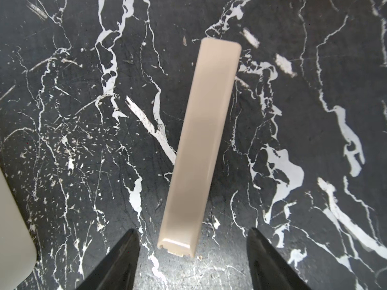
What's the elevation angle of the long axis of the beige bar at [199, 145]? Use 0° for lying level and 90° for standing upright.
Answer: 3°.
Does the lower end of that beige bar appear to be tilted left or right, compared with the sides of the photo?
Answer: Left.
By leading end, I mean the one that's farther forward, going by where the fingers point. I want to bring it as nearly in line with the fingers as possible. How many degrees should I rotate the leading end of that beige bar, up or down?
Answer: Turn it down by 65°.
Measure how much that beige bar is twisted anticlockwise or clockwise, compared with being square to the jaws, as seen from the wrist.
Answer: Clockwise by 15°.
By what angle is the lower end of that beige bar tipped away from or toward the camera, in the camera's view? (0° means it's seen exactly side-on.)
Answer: Away from the camera by 4°.
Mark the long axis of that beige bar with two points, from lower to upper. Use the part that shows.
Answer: [174, 254] and [223, 39]
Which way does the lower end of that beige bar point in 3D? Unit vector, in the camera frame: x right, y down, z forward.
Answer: x=-0.24, y=0.97, z=0.06
